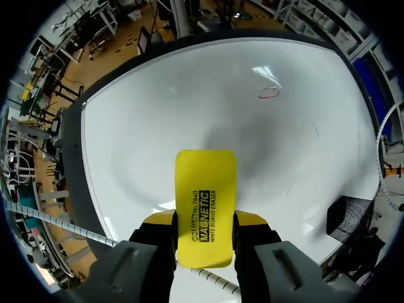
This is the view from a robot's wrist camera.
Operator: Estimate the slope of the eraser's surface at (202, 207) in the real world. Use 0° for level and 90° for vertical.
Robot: 6°
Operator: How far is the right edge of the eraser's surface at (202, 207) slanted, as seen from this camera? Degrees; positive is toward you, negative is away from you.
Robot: 1
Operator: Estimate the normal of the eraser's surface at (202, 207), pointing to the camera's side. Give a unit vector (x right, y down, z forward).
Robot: [-0.02, -0.20, -0.98]
